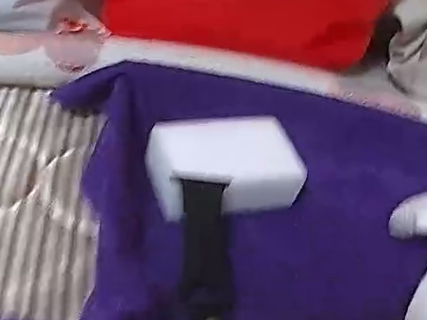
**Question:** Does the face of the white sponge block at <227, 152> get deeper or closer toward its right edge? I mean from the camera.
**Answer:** deeper

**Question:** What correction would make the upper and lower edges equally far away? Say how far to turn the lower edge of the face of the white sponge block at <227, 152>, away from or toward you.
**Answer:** turn it away from me by 46°

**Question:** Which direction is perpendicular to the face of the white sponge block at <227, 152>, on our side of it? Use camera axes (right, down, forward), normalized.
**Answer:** [0.25, -0.68, -0.69]

